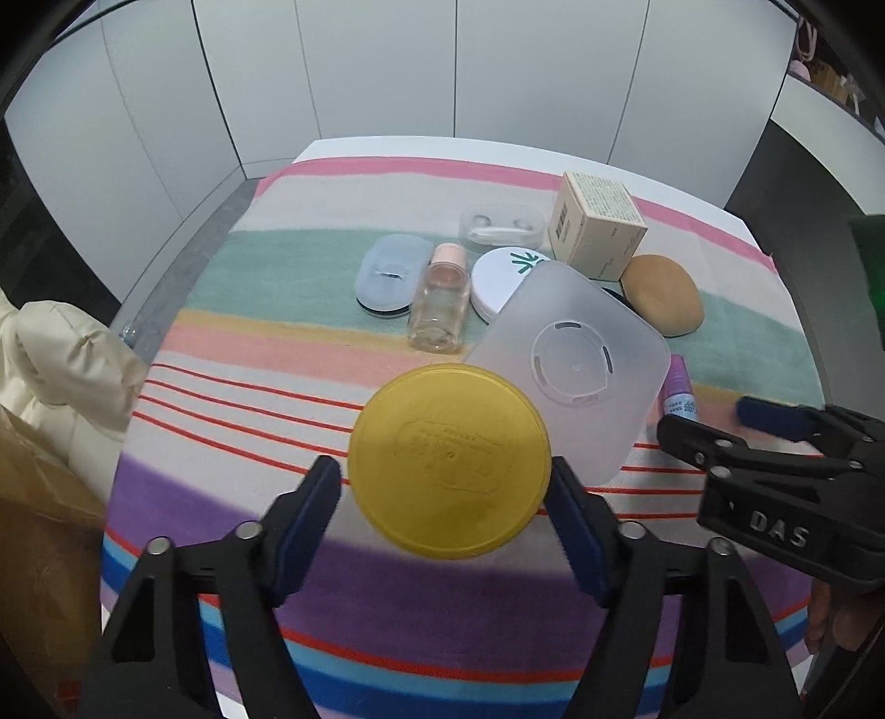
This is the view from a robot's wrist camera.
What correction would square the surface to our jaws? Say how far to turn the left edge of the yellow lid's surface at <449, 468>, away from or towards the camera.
turn it towards the camera by 1 degree
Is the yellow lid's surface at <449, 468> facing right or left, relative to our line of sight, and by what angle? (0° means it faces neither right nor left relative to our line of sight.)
right by 1 degree
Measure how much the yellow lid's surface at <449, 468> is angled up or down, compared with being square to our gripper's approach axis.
up by 37 degrees
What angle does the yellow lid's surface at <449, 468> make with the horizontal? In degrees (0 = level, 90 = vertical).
4 degrees
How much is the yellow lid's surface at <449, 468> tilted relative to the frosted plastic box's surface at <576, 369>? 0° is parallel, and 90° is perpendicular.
10 degrees
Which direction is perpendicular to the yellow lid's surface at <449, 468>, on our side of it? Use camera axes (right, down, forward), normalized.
(0.00, -0.42, -0.91)
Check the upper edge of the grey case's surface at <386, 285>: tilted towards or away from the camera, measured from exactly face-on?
away from the camera
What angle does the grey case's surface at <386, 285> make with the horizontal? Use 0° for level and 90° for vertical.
12 degrees
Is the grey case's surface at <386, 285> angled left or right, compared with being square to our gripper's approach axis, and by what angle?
left by 2 degrees
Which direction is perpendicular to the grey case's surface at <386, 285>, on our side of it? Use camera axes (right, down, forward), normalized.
(-0.01, -0.28, -0.96)
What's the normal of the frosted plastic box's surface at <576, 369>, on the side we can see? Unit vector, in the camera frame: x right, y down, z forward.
(-0.02, -0.26, -0.97)
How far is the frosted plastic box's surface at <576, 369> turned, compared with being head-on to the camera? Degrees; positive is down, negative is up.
-14
